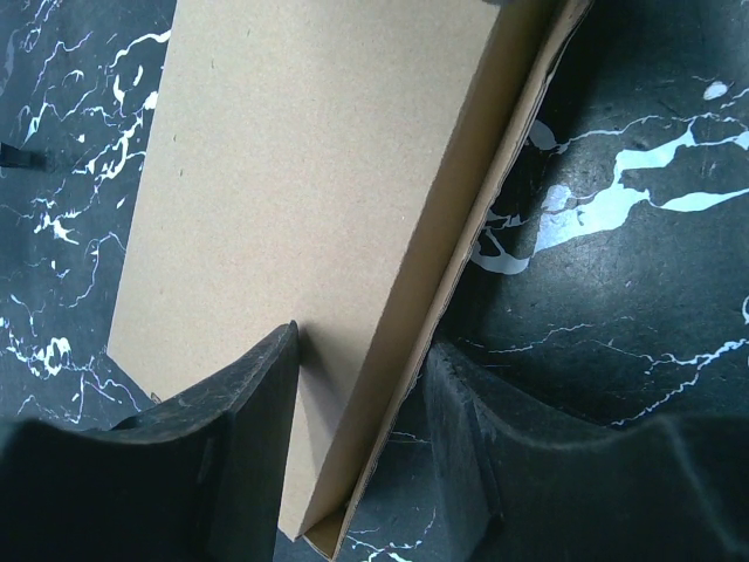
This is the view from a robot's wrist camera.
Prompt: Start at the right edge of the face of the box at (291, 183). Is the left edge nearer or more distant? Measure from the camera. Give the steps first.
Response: Normal (right, down, forward): x=-0.52, y=0.06, z=-0.85
Result: more distant

